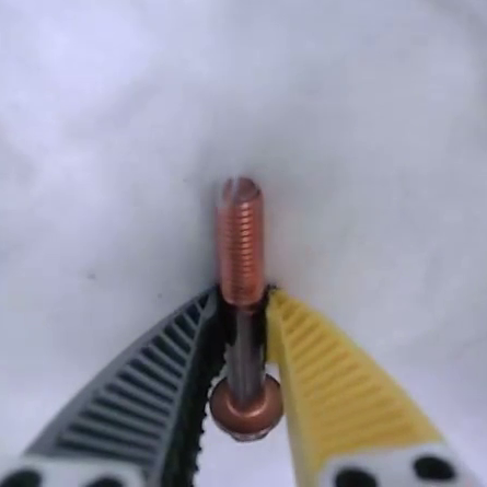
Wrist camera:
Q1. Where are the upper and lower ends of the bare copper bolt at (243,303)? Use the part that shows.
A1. (239,177) and (247,440)

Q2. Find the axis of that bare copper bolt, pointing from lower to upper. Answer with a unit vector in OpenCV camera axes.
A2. [-0.02, -0.86, -0.51]

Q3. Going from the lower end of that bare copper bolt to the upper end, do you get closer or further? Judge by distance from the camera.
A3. closer

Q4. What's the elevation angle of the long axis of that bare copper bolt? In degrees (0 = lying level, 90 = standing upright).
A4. 8 degrees

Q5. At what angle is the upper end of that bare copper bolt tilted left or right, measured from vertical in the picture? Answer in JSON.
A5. {"direction": "left", "degrees": 2}

